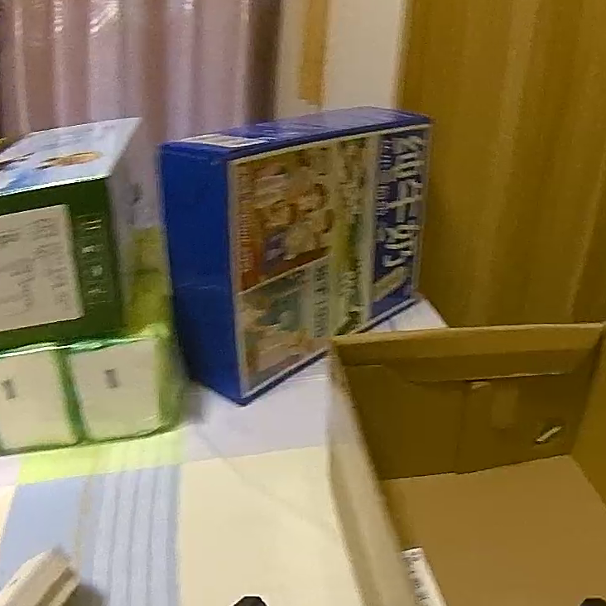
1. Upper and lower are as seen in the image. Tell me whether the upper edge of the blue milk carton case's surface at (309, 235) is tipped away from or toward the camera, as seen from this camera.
Toward
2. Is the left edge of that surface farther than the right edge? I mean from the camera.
No
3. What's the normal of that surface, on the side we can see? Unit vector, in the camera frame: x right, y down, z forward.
x=0.73, y=0.27, z=-0.62
